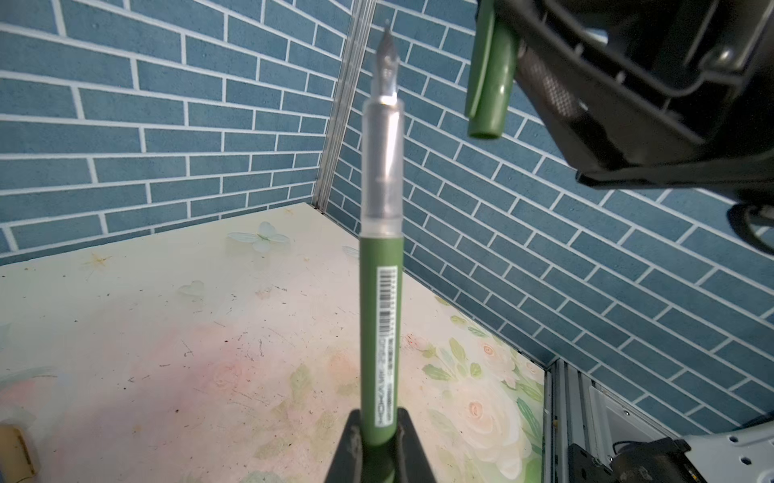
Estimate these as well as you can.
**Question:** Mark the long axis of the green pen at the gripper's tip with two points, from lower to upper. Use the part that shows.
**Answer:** (376, 449) and (385, 29)

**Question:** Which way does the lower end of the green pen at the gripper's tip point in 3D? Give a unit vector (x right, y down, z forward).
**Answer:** x=-0.02, y=0.99, z=0.12

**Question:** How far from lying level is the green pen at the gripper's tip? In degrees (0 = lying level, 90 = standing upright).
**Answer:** 61°

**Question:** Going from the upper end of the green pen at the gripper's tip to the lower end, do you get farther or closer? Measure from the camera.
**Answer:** Farther

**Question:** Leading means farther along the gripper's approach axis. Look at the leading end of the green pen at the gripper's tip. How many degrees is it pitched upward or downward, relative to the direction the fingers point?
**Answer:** Upward by 75°

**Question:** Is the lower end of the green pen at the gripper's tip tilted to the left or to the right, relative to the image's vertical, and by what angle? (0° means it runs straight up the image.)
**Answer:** To the left by 1°

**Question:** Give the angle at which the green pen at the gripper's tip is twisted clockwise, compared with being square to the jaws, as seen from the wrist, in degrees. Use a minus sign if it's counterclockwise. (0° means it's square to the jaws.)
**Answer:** 1

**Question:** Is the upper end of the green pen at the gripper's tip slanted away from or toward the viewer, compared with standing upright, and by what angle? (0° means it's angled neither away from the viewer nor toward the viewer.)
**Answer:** Away from the viewer by 19°

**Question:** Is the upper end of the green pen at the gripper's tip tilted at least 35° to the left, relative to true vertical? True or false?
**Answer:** False

